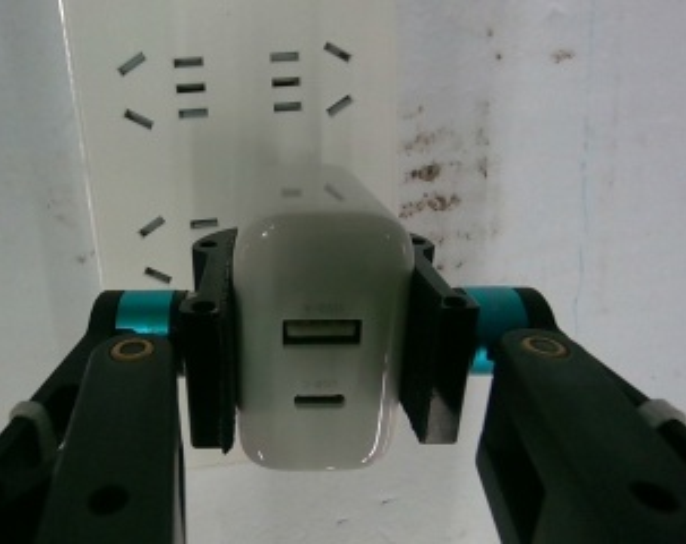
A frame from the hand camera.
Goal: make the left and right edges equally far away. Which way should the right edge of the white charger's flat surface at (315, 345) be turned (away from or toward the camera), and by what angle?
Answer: Turn it 8 deg toward the camera
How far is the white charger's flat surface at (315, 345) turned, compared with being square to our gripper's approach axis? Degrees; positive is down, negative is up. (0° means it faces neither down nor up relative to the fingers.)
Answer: 1
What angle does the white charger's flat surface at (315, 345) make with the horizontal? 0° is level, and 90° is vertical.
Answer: 7 deg
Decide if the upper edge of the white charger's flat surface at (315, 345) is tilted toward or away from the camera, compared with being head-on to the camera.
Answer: Toward the camera
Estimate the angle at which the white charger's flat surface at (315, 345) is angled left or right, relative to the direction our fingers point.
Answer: 1 deg right
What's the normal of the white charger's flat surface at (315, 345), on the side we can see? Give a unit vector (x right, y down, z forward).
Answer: x=0.18, y=0.31, z=-0.93
